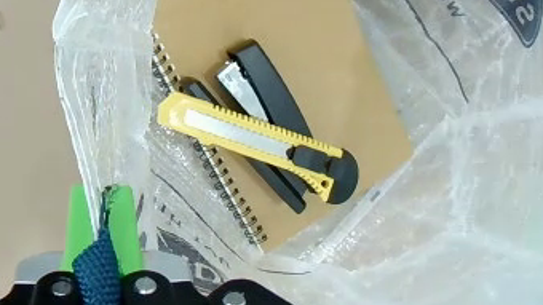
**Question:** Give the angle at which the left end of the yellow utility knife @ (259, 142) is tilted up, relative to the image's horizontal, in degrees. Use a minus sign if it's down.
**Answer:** 22

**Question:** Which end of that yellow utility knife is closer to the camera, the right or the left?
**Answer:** The left end.

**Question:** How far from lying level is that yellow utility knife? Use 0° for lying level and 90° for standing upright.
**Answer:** 7 deg.

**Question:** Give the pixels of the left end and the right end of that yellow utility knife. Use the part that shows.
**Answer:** (160, 102) and (358, 182)

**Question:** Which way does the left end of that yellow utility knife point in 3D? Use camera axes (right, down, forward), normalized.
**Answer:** x=-0.81, y=-0.33, z=-0.49

